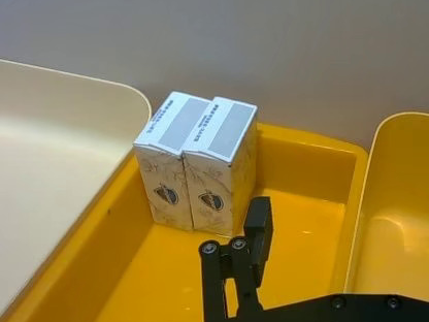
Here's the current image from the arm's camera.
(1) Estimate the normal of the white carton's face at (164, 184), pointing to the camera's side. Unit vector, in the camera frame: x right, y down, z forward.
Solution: x=-0.35, y=0.71, z=-0.61
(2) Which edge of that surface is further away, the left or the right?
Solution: Left.
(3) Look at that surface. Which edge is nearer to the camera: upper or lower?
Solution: Upper.
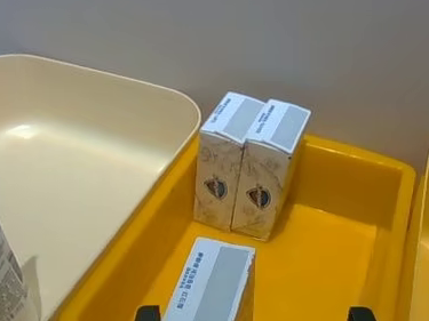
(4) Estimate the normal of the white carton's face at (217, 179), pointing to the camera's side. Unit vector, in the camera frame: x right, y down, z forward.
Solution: x=-0.36, y=0.56, z=-0.74
